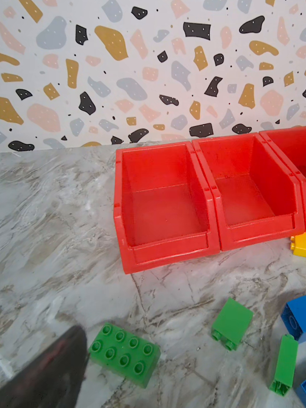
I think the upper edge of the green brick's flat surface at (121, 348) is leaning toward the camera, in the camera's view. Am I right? No
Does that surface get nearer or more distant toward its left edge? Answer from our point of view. More distant
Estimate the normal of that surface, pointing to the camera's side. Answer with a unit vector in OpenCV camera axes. [-0.15, -0.72, -0.68]
